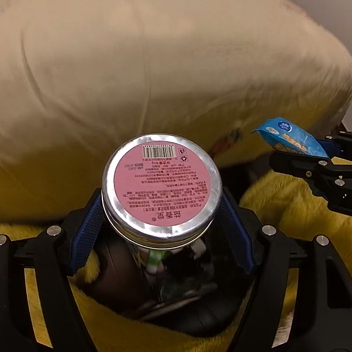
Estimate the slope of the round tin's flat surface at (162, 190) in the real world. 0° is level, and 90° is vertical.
7°

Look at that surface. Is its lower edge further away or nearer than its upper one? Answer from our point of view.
nearer

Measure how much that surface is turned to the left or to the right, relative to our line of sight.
right by 6°

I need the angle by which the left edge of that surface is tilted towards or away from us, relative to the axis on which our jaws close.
towards by 5°

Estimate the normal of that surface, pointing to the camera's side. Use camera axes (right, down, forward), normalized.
x=0.16, y=-0.47, z=-0.87

